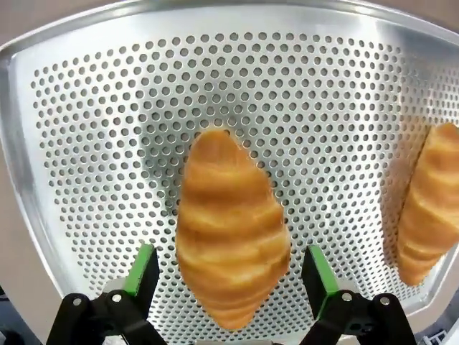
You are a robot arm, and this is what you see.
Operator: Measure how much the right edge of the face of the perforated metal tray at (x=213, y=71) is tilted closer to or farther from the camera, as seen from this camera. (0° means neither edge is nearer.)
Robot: 0°
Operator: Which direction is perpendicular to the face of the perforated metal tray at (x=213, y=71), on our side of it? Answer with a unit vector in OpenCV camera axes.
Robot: (0.07, 0.34, -0.94)
